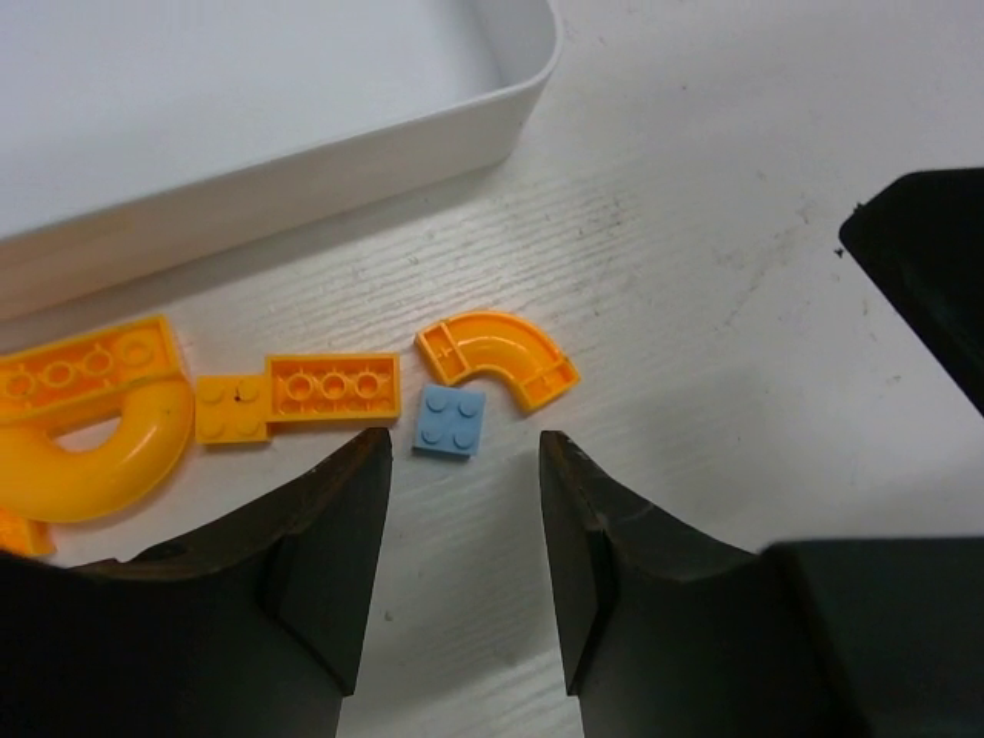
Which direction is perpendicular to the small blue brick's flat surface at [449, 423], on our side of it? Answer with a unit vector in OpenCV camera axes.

x=0.20, y=-0.15, z=-0.97

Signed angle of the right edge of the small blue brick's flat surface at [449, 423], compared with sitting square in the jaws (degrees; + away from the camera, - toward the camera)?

12

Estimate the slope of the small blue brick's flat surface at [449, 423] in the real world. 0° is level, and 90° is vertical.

1 degree

